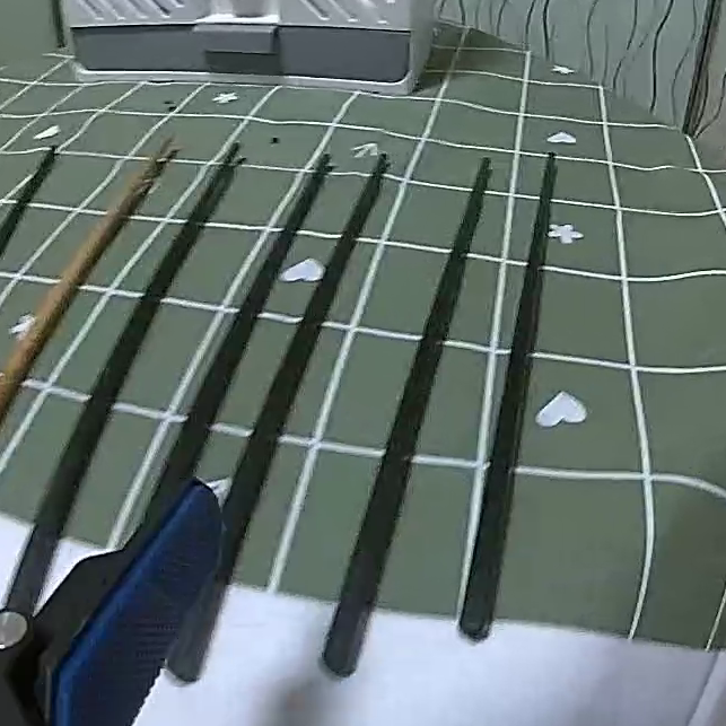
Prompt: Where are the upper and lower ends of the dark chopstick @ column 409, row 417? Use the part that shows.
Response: column 488, row 158 and column 336, row 675

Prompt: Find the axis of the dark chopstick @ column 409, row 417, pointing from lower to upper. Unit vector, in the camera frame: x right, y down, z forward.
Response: x=0.27, y=-0.69, z=0.67

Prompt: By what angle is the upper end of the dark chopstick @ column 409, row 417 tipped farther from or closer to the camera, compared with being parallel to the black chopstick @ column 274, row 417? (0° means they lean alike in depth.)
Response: 0 degrees

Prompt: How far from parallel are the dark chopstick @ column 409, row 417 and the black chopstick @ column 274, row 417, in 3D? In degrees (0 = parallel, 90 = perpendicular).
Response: 3 degrees

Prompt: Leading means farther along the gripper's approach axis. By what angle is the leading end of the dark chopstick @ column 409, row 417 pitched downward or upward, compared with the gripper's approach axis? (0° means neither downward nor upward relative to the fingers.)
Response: 24 degrees upward

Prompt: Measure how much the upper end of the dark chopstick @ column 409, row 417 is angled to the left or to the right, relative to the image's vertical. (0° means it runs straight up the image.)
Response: 16 degrees to the right

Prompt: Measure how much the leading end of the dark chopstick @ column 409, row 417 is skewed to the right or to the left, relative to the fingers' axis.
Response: 8 degrees to the right

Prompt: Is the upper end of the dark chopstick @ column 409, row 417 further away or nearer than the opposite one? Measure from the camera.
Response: further away

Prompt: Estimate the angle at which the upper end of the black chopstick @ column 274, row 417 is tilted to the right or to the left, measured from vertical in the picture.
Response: 21 degrees to the right

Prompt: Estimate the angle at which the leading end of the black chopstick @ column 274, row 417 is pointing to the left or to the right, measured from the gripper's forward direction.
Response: 5 degrees to the right

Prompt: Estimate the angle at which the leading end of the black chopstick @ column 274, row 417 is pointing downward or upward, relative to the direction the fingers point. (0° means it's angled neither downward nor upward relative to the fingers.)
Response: 25 degrees upward

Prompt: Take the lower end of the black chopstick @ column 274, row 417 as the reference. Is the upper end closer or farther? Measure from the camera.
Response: farther

